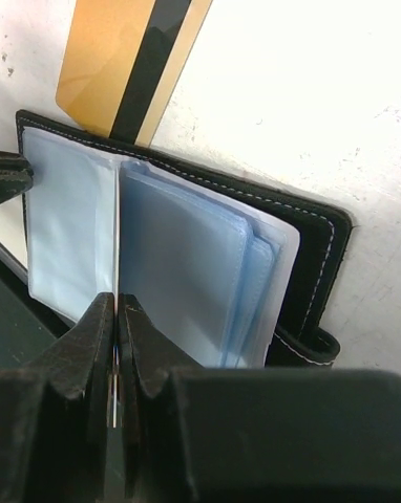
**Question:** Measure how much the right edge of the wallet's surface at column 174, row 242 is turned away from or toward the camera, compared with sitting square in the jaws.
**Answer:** toward the camera by 46°

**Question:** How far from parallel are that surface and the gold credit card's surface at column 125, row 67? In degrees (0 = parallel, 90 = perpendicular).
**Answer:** 3°

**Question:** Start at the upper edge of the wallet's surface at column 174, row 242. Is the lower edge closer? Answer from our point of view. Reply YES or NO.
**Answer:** NO

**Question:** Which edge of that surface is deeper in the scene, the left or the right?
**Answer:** the left edge

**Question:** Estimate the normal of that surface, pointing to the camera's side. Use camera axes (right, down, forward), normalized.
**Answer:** [-0.60, 0.34, -0.72]

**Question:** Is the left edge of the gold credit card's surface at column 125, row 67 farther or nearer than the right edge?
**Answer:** farther

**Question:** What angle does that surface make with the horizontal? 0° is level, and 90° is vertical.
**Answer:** 0°

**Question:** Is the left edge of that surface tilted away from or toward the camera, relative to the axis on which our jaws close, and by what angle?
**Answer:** away from the camera by 44°

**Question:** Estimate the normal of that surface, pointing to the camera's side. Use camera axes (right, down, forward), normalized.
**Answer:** [-0.56, 0.36, -0.75]

